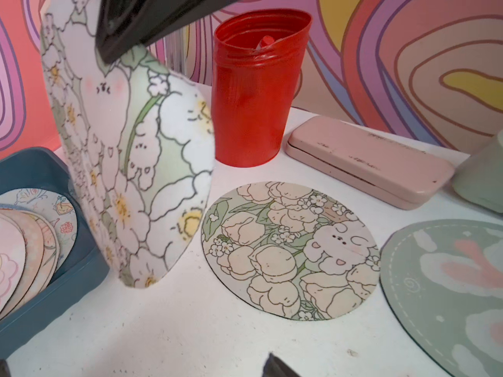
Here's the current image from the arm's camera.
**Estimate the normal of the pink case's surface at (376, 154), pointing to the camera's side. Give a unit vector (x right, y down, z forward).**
[0.12, -0.71, -0.70]

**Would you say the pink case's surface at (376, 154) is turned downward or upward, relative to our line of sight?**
Up.

